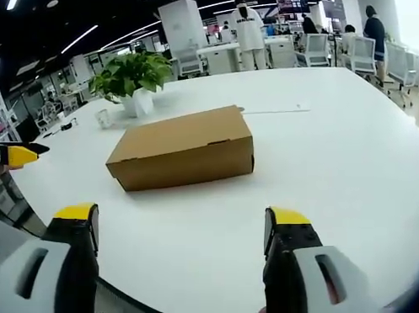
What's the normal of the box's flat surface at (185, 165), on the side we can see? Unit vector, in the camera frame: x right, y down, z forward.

[0.07, 0.63, -0.78]

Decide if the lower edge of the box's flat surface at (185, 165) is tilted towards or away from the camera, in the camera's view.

away

